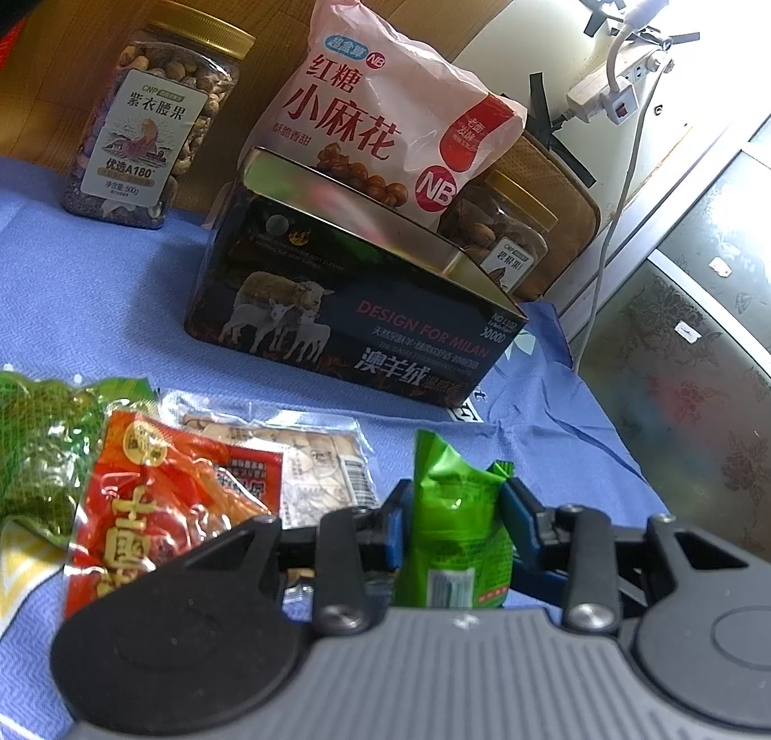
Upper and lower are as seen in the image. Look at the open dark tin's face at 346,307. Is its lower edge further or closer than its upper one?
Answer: Further.
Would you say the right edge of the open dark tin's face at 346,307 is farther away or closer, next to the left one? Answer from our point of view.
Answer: Farther away.
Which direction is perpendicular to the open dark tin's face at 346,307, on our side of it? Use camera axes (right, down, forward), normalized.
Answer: (0.26, 0.62, -0.74)
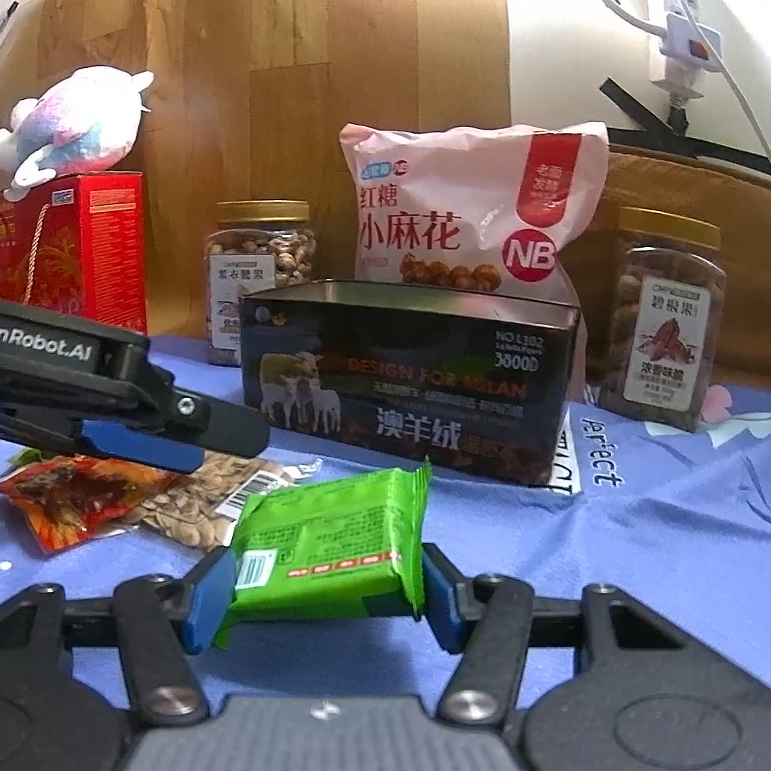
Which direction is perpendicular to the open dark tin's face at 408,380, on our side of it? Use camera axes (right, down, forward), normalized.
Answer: (-0.40, 0.25, -0.88)
